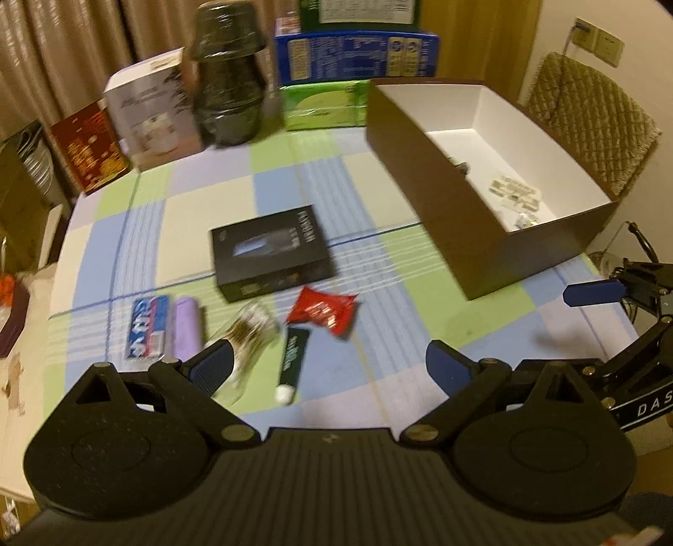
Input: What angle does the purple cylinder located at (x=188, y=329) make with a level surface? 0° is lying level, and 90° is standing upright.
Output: 3°
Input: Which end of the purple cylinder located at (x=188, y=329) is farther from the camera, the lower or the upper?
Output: the upper end
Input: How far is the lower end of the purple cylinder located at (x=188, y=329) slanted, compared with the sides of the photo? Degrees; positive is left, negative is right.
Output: -1
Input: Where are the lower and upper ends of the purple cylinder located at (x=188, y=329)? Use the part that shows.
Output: (x=188, y=361) and (x=188, y=296)
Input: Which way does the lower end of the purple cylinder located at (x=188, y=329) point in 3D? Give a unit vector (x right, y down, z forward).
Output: [0.22, 0.83, -0.51]
